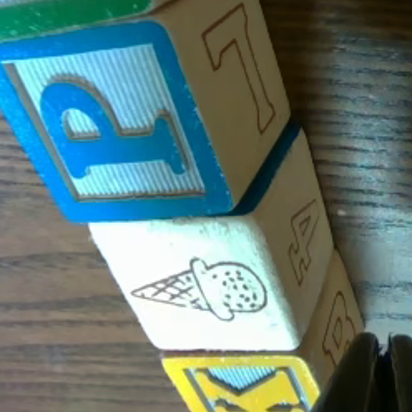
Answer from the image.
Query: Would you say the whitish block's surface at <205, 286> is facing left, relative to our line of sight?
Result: yes
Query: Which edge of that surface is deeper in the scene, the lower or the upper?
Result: the lower edge
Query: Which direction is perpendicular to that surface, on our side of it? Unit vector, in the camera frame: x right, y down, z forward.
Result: (-0.35, 0.59, -0.73)
